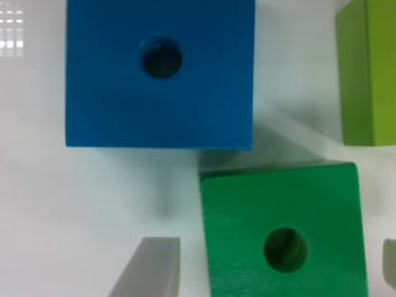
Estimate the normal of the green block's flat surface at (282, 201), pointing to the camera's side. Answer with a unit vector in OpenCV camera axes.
x=0.01, y=0.04, z=-1.00
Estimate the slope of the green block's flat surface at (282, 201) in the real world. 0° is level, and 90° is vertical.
1 degree
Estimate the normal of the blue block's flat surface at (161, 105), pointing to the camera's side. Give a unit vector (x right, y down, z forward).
x=0.02, y=0.01, z=-1.00
